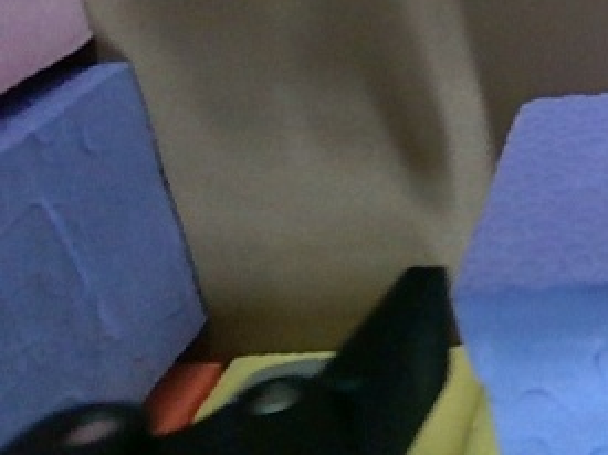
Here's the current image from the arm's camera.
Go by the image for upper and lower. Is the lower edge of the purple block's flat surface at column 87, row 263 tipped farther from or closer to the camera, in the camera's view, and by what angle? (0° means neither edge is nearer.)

3° farther

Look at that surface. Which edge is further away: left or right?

Right

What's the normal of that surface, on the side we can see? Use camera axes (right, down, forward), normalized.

(0.89, 0.01, -0.45)

